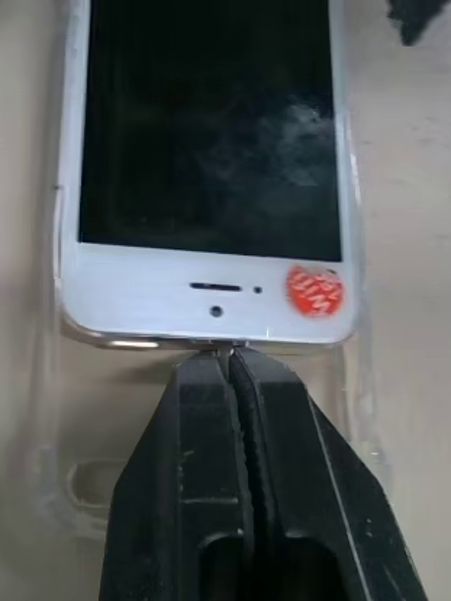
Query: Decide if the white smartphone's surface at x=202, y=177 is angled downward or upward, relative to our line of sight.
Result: up
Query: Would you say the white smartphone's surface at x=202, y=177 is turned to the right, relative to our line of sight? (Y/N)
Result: Y
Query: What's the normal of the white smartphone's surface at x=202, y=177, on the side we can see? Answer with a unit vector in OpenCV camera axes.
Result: [0.25, -0.35, -0.90]
